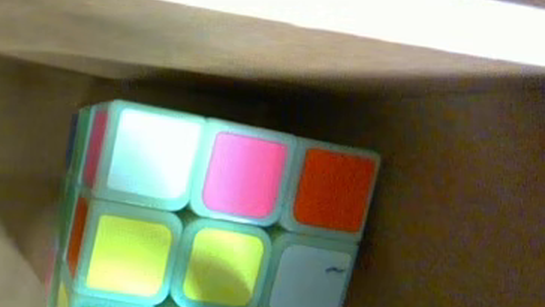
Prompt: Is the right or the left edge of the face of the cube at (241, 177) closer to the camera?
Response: left

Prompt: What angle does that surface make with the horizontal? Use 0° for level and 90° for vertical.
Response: 4°

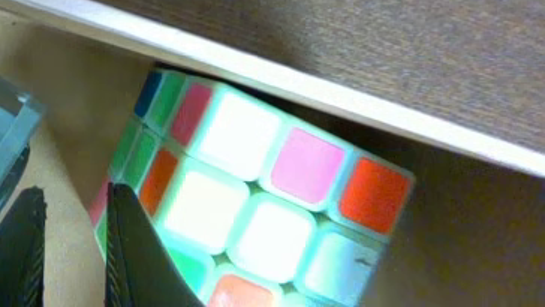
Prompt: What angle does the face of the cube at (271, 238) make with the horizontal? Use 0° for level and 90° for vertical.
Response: 3°

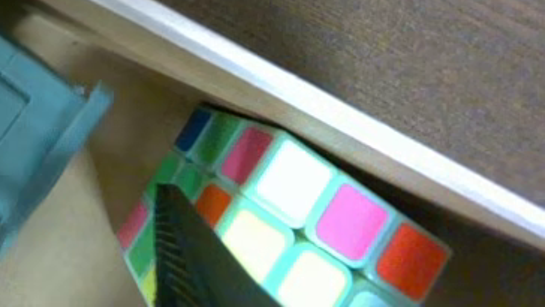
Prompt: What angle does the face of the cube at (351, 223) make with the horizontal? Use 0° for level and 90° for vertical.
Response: 4°

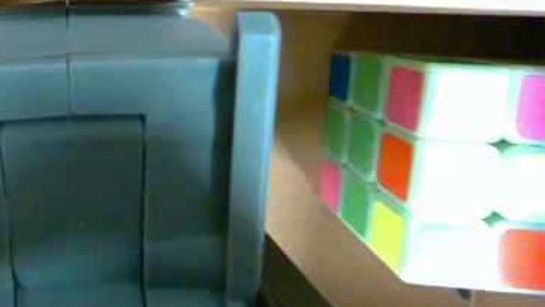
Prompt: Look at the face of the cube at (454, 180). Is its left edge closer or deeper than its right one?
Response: closer

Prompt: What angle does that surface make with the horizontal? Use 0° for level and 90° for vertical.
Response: 4°

